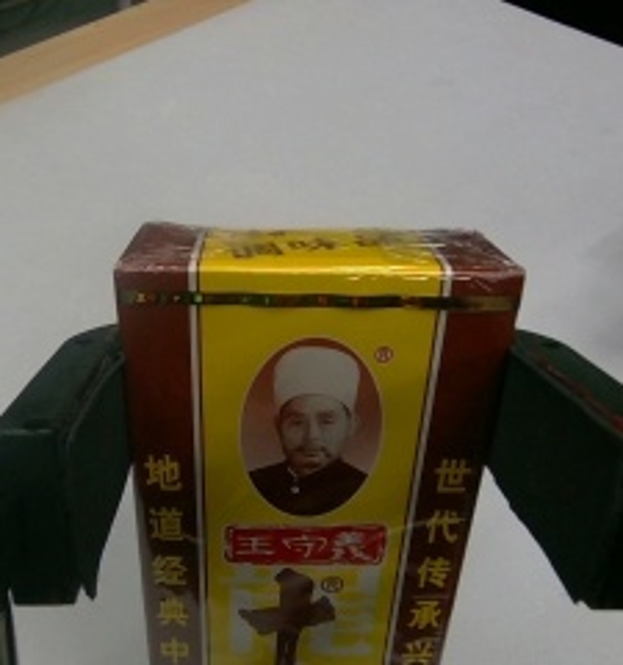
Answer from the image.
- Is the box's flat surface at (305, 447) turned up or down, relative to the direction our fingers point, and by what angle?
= Down by 4 degrees.
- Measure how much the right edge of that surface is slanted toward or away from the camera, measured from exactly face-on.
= Away by 6 degrees.
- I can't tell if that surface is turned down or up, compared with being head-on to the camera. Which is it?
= Down.
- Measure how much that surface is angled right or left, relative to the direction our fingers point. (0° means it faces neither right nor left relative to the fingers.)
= 0 degrees.
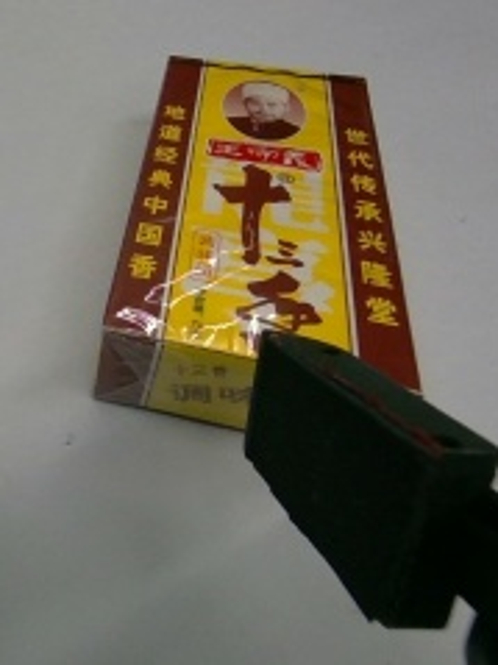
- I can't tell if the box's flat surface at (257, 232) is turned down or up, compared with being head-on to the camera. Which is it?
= Up.
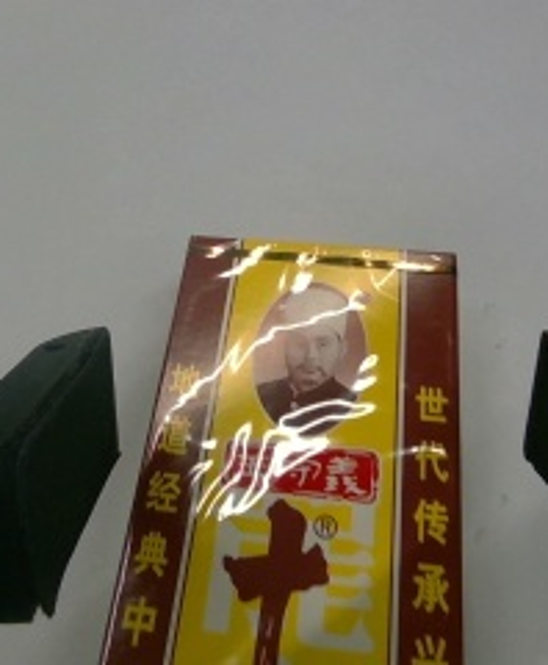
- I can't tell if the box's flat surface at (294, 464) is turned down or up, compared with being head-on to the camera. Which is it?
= Up.
